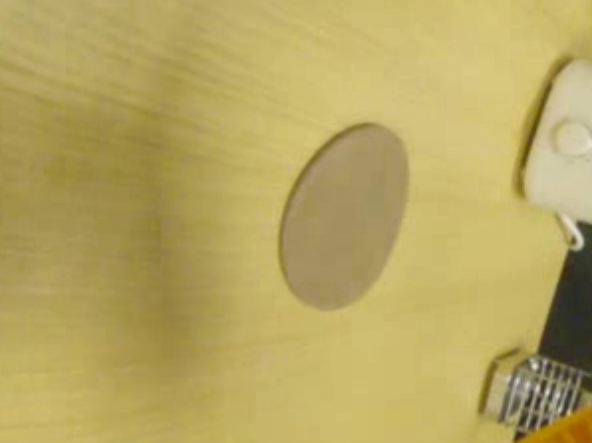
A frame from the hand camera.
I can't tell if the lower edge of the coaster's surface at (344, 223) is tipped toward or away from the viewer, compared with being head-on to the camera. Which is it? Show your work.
Normal (right, down, forward): x=0.73, y=0.34, z=-0.60
Result: away
